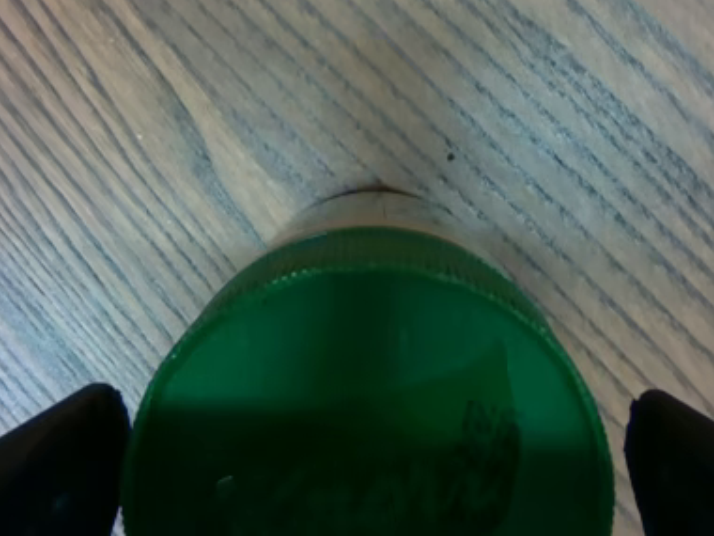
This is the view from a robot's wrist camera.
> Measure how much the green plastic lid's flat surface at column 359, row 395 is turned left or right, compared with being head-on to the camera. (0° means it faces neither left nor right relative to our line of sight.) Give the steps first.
Normal (right, down, forward): [-0.01, 0.17, -0.98]
Result: 0°.
